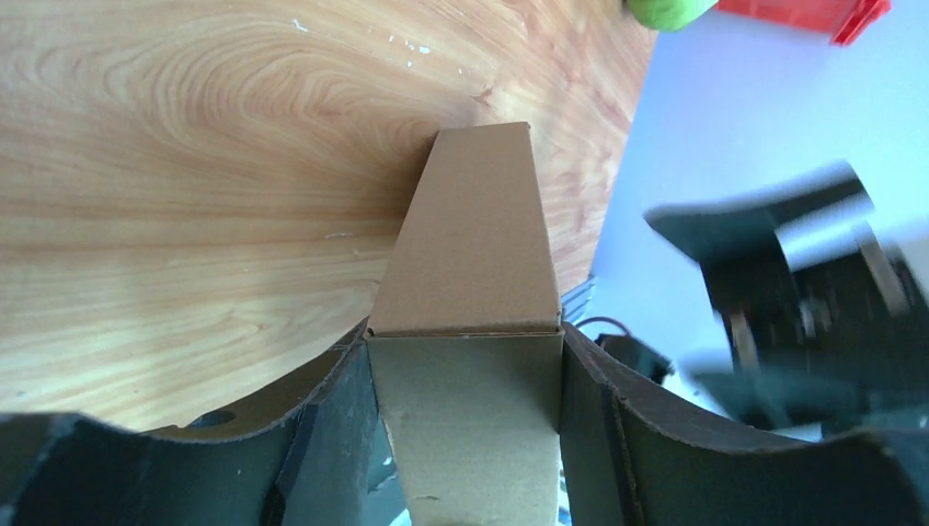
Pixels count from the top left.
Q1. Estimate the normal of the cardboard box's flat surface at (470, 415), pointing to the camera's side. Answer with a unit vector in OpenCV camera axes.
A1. [-0.01, 0.52, -0.85]

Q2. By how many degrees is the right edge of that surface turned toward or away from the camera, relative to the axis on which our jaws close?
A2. 0°

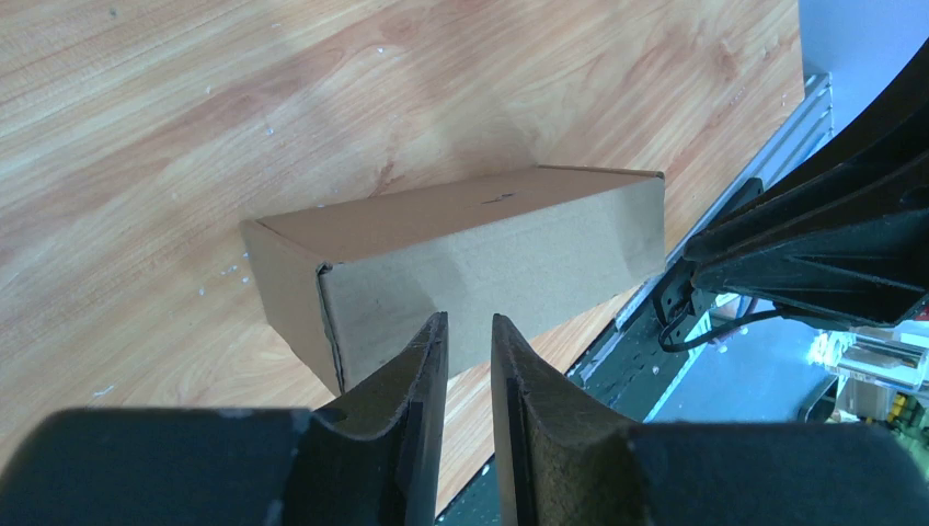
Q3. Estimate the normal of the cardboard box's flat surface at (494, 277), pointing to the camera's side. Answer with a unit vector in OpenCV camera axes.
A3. [0.58, 0.11, -0.80]

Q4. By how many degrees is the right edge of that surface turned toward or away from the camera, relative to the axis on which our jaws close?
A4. 36° away

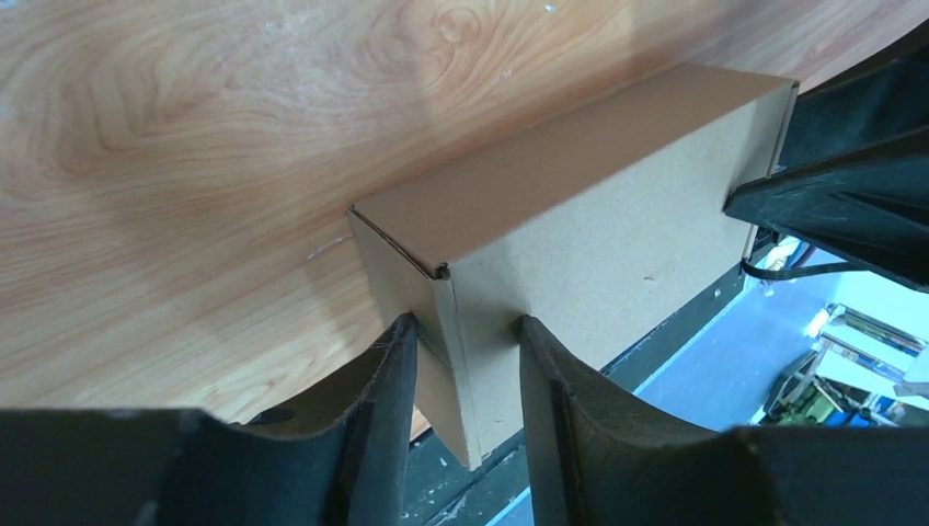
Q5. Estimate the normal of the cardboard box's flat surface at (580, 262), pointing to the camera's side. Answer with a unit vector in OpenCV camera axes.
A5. [0.58, 0.41, -0.70]

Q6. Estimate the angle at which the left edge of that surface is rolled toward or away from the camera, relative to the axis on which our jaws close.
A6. 36° toward

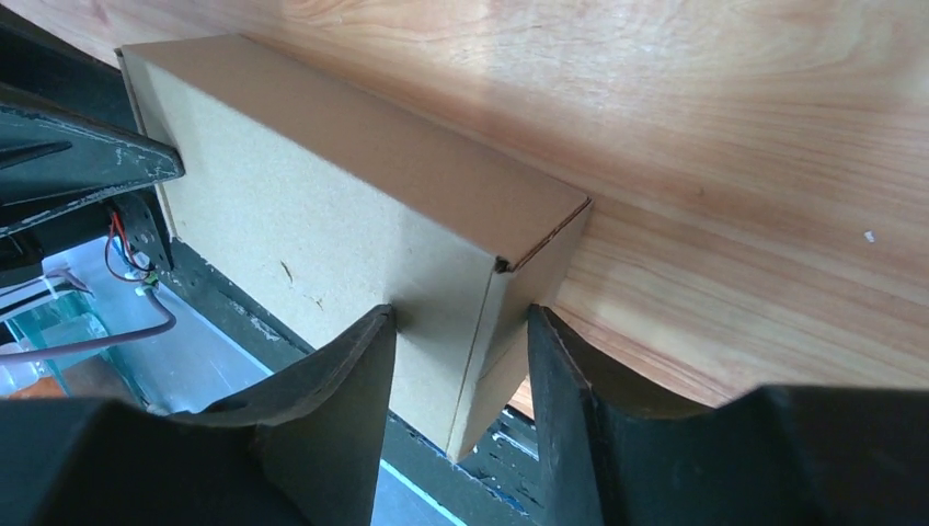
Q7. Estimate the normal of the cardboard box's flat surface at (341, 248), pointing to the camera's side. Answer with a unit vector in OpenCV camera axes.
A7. [-0.57, 0.42, -0.70]

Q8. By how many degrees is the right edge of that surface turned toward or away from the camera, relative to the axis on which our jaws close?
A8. 35° toward

